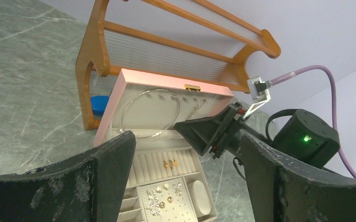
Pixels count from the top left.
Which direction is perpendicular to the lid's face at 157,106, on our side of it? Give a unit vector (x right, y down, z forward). x=0.39, y=0.73, z=-0.56
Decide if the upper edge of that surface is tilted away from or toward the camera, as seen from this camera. toward the camera
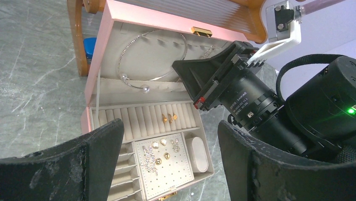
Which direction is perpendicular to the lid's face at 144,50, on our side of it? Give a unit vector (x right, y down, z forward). x=0.35, y=0.86, z=-0.37
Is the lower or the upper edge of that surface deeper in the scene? the lower edge
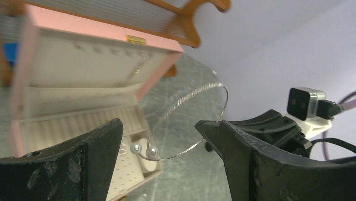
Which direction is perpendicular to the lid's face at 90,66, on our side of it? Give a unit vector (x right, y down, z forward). x=0.51, y=0.82, z=-0.27
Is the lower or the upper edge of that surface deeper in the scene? the lower edge
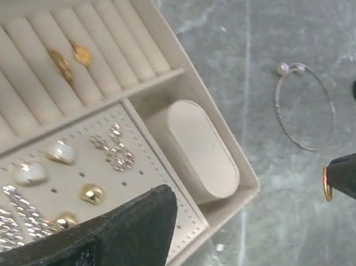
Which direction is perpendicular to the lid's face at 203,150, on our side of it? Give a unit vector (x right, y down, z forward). x=0.48, y=-0.26, z=-0.84
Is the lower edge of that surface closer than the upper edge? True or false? true
